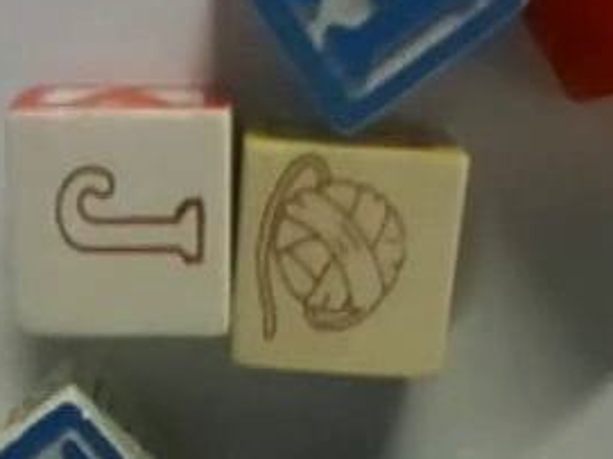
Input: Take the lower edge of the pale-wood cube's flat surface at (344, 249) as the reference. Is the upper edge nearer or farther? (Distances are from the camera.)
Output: nearer
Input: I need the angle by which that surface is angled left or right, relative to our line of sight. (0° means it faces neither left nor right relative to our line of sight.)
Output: right by 4°
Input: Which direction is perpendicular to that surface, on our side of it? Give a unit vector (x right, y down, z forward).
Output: (0.05, 0.20, -0.98)
